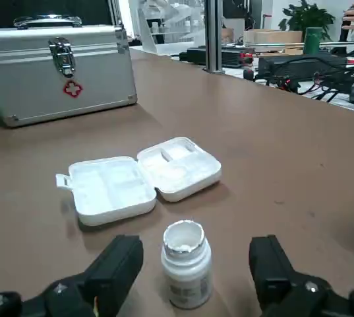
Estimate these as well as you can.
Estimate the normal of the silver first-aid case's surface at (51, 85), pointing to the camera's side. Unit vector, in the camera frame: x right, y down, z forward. x=0.43, y=0.41, z=-0.80
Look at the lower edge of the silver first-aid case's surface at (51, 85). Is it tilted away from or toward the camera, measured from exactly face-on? Away.
